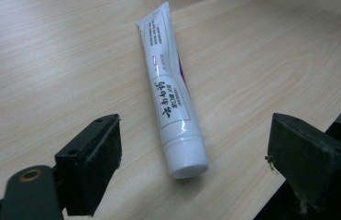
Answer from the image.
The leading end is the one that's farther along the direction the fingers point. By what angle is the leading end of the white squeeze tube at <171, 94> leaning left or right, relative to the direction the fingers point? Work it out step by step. Ends: upper <150, 5>; lower <190, 177>
Axis, lower to upper (right, down, forward): x=-0.17, y=-0.80, z=0.58
Fingers: x=0.04, y=-0.30, z=0.95
Result: left by 14°
